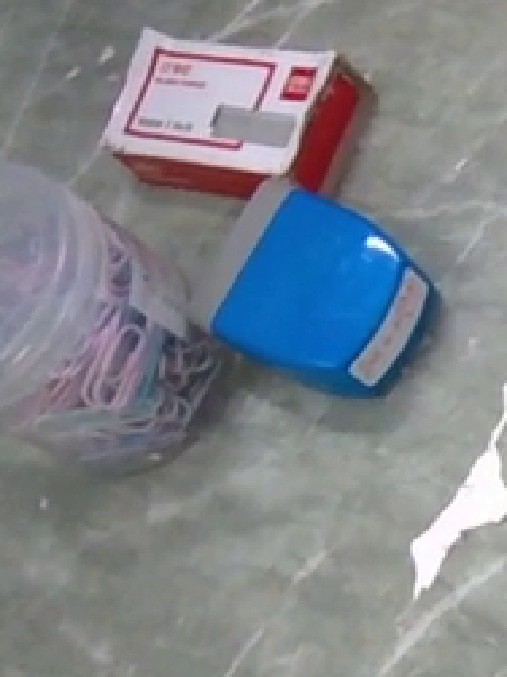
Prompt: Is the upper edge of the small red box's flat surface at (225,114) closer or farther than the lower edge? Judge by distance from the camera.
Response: Farther.

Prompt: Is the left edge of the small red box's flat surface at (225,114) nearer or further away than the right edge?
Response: Further away.

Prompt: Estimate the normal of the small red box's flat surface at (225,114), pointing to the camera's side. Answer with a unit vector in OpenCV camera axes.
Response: x=-0.60, y=-0.42, z=-0.68

